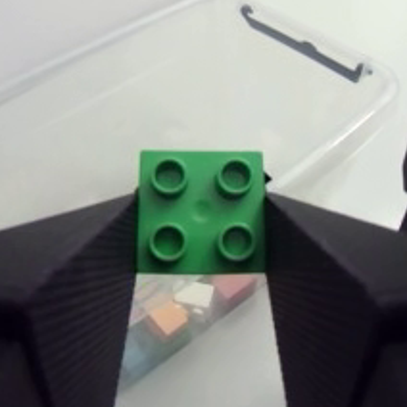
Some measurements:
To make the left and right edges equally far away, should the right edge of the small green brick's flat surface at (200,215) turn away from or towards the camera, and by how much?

Turn it 2 deg towards the camera.

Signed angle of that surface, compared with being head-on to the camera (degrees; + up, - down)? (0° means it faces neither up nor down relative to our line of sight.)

3

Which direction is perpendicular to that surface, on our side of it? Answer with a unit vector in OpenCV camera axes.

[0.05, -0.09, -1.00]

